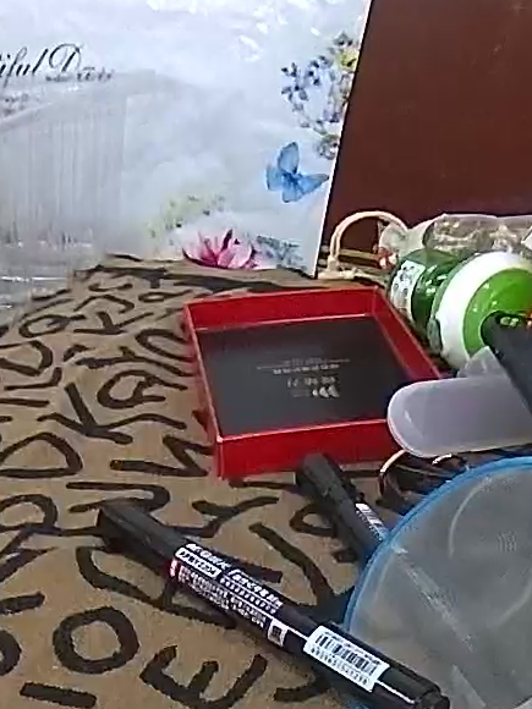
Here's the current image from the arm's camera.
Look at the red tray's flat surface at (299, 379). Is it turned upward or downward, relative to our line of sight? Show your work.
Normal (right, down, forward): x=0.01, y=-0.90, z=-0.44
Result: Up.
